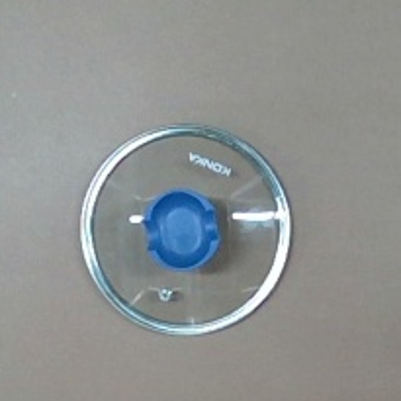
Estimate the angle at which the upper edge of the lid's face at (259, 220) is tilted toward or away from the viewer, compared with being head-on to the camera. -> away by 1°
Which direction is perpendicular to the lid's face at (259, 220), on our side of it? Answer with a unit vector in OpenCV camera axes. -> (-0.06, -0.04, -1.00)
